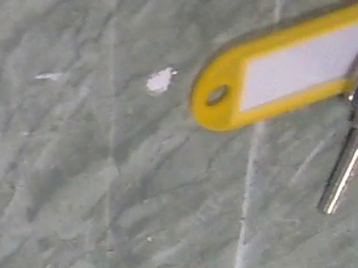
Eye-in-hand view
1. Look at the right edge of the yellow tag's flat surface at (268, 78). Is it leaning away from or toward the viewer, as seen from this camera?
away from the viewer
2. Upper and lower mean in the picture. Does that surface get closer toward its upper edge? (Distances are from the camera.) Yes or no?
yes
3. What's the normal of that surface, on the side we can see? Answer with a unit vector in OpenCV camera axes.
[0.53, 0.36, -0.77]
